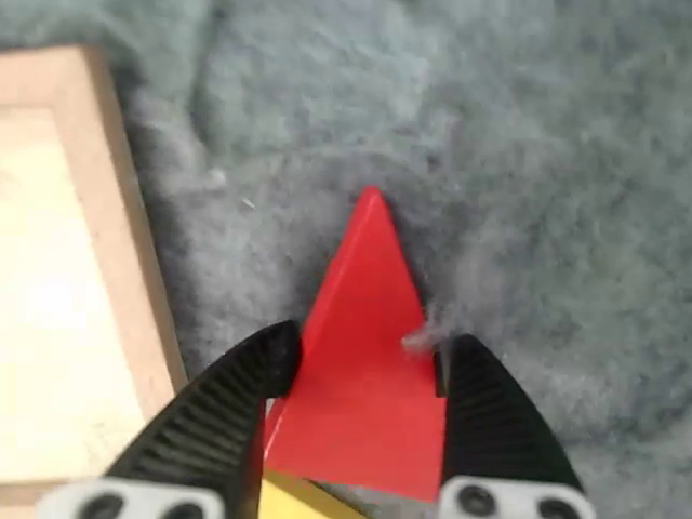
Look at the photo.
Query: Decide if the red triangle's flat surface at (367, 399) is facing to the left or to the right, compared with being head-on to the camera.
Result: Right
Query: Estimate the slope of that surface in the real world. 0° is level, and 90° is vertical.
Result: 11°
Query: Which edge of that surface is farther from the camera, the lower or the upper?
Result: The lower edge
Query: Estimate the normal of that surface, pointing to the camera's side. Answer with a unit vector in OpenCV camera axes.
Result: [0.15, 0.33, -0.93]
